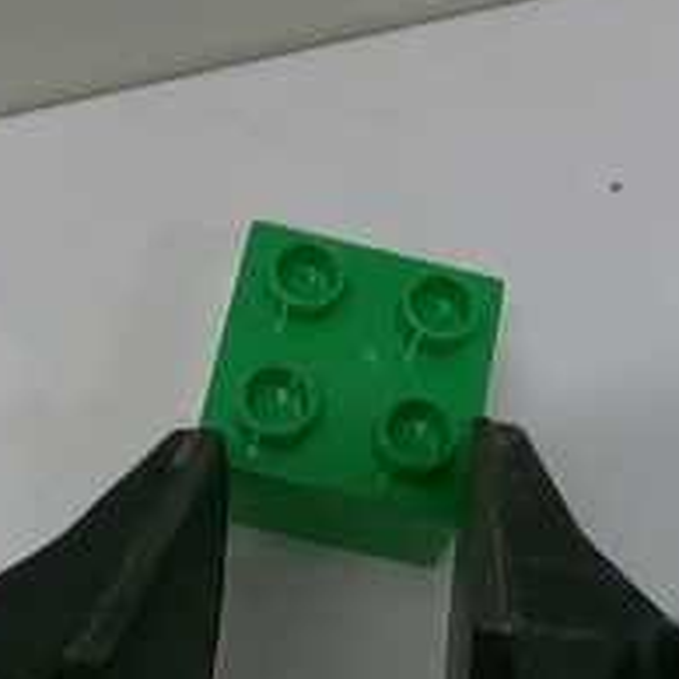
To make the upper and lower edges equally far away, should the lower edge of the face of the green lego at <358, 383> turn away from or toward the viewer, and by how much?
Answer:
Turn it away from the viewer by 18°
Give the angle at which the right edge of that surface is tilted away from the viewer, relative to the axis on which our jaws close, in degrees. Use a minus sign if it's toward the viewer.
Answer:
7
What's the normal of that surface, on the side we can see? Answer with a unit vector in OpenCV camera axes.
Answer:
(0.11, -0.33, -0.94)
